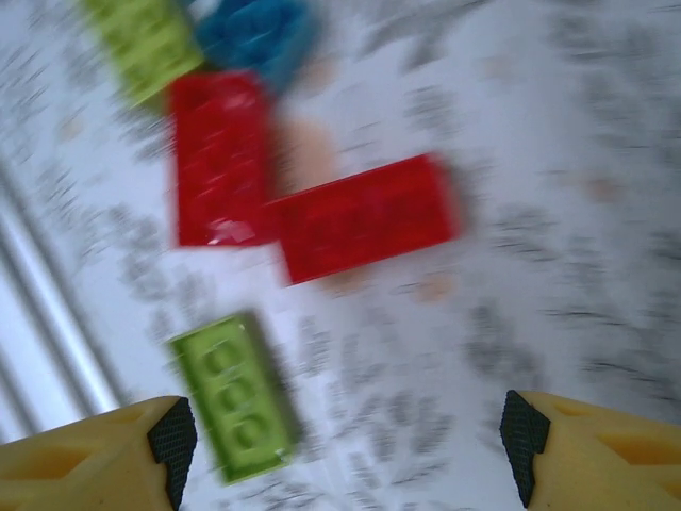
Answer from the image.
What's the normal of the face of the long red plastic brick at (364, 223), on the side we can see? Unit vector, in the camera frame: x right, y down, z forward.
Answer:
[-0.11, 0.00, -0.99]
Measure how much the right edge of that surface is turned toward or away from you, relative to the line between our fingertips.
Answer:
6° toward me.
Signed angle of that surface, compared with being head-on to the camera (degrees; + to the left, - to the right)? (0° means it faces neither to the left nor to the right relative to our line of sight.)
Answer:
3
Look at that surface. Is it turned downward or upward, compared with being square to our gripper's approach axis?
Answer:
Upward.
